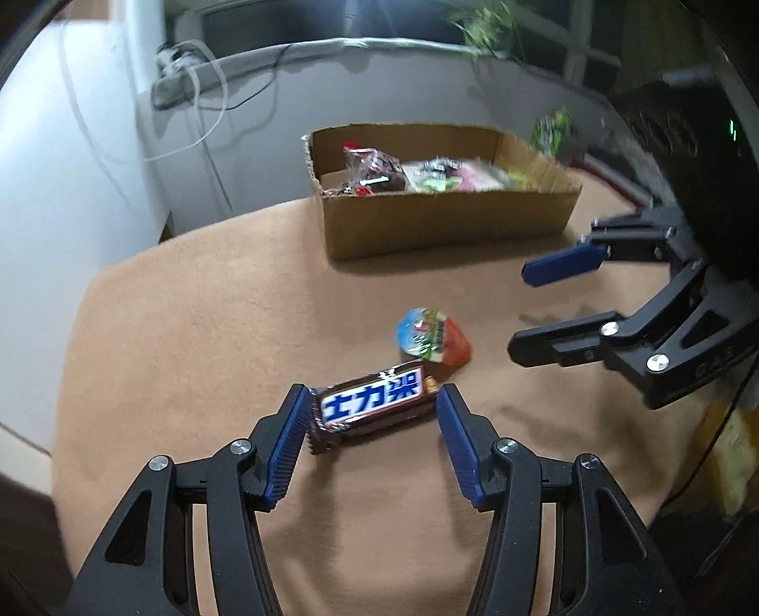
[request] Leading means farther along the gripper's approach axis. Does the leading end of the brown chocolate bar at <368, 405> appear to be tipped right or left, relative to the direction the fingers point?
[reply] right
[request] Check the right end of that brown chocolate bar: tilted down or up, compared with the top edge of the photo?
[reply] up
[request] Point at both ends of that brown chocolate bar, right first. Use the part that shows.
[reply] <433, 376> and <302, 431>
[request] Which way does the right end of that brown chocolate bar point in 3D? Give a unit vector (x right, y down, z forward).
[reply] (0.91, -0.34, 0.24)
